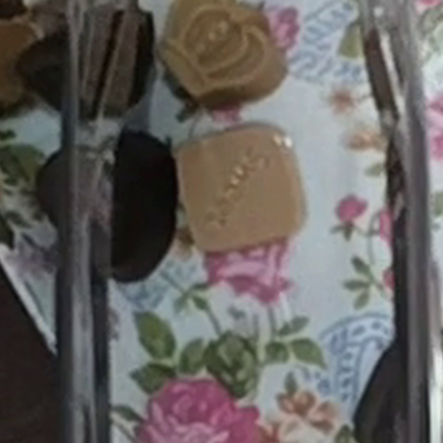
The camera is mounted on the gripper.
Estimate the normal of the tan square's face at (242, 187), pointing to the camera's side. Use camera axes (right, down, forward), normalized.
[-0.17, -0.01, -0.99]
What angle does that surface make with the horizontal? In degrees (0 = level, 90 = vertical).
2°
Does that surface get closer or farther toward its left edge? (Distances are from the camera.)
farther
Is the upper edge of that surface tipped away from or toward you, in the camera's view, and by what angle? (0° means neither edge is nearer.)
away from me by 3°
